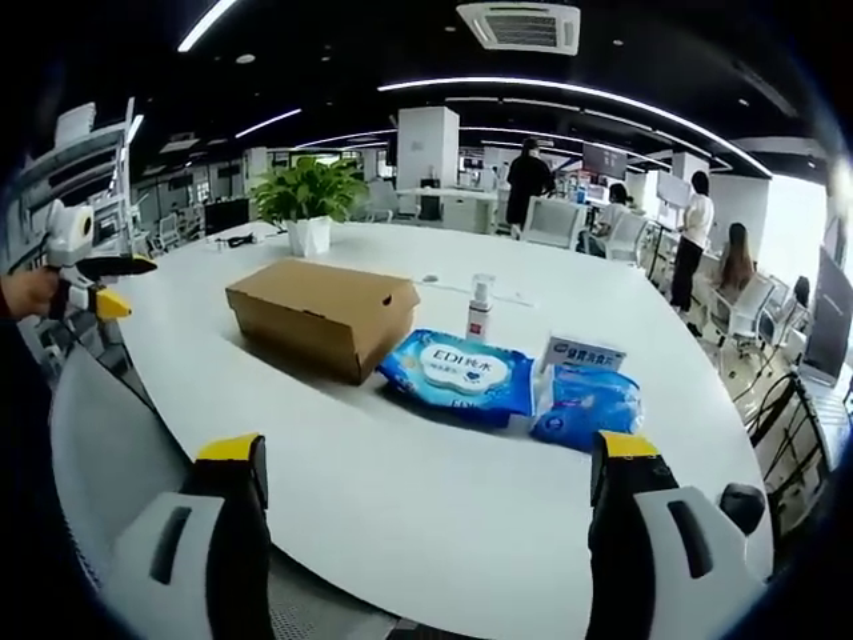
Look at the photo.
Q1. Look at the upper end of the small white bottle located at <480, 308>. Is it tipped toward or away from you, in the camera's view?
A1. Toward me

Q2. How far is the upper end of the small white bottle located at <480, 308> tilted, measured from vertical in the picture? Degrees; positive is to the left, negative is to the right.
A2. -8

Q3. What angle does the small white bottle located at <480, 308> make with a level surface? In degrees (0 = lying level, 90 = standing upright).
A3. 82 deg

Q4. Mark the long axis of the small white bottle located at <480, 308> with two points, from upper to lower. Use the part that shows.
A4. <484, 275> and <475, 341>

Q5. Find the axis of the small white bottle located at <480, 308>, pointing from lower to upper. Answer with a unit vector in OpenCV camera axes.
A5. x=0.07, y=-0.92, z=-0.39

